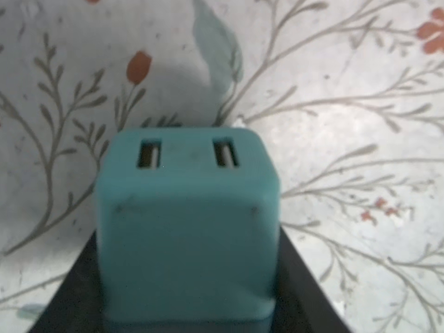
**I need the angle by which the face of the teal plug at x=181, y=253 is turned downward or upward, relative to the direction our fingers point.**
upward by 18 deg

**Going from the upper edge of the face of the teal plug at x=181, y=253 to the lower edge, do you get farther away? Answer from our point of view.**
yep

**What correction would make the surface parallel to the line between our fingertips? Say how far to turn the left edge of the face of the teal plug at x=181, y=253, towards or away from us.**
turn it towards us by 1 deg

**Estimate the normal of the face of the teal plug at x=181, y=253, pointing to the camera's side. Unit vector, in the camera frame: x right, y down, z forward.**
[0.09, 0.46, -0.88]

